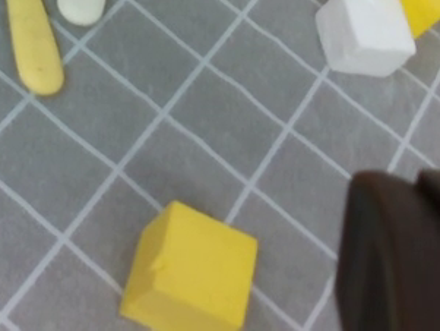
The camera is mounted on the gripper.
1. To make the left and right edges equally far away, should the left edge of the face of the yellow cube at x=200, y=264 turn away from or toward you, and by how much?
Turn it 27 deg away from me
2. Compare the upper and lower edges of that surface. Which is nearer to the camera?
Lower
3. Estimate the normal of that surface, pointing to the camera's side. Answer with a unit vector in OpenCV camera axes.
(0.45, -0.38, -0.81)
